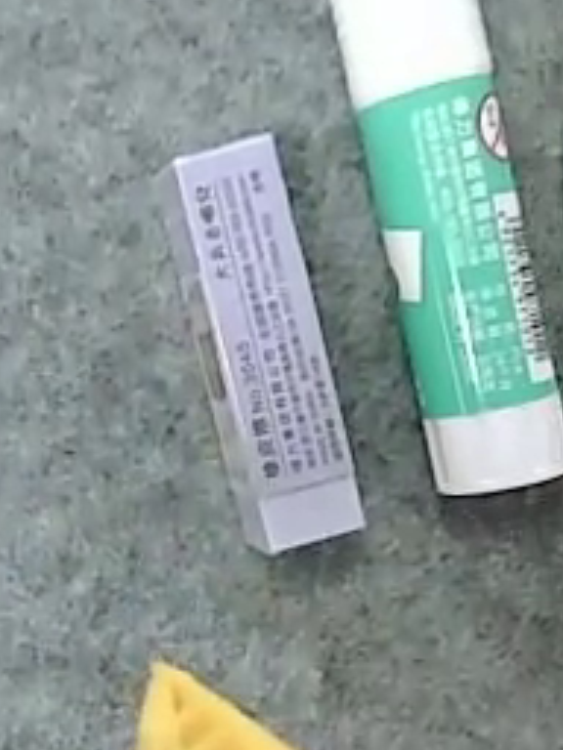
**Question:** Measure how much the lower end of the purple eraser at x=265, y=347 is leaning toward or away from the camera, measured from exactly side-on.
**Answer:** away from the camera by 3°

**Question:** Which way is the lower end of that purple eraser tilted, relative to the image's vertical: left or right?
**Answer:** right

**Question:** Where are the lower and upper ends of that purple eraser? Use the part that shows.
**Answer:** x=318, y=544 and x=211, y=147

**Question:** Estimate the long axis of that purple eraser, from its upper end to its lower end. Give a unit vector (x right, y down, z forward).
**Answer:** (0.26, 0.96, 0.07)

